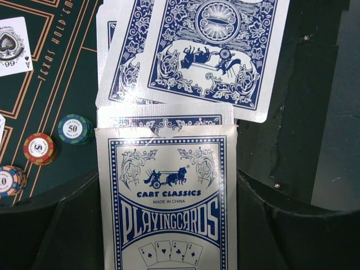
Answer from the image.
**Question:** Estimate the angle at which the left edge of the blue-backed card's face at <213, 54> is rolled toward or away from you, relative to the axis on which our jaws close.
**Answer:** toward by 1°

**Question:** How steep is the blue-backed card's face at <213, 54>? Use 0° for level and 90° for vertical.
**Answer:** 5°

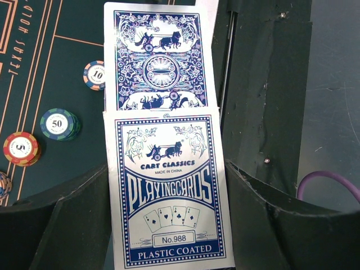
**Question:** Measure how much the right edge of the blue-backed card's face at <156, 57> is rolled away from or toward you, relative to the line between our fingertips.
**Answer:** away by 7°

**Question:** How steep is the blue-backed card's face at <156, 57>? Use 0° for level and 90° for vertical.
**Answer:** 7°

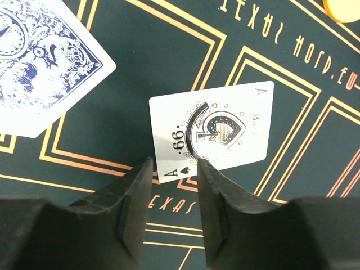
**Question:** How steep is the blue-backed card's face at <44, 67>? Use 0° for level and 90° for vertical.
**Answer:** 0°

